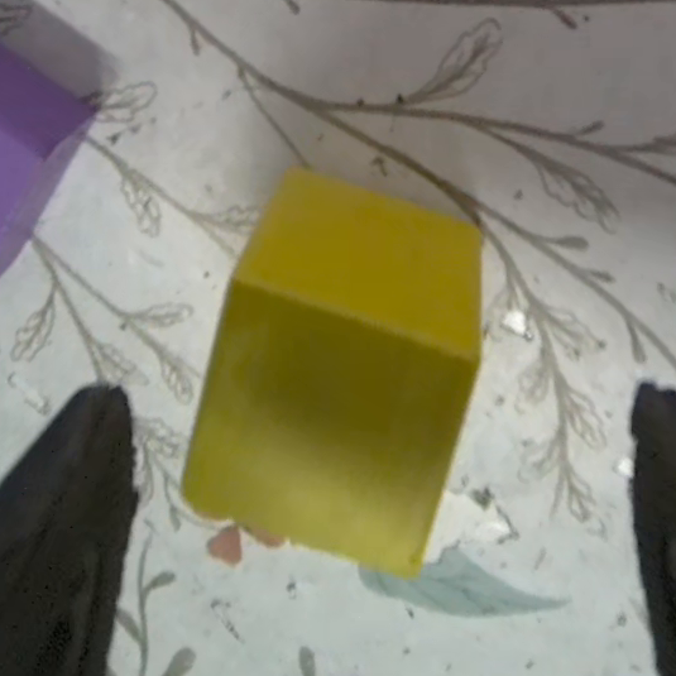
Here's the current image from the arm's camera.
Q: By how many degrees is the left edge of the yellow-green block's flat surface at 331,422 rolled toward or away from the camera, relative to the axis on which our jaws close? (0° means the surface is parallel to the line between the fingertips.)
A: away by 7°
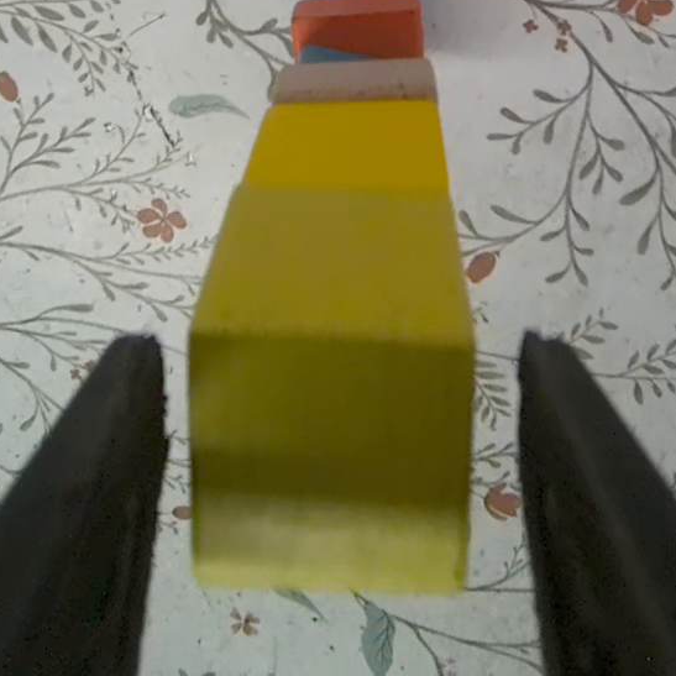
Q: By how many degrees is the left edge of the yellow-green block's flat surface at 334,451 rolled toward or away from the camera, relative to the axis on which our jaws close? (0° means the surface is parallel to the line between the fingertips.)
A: away by 6°
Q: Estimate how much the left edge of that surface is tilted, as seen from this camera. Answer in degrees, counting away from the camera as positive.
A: 7
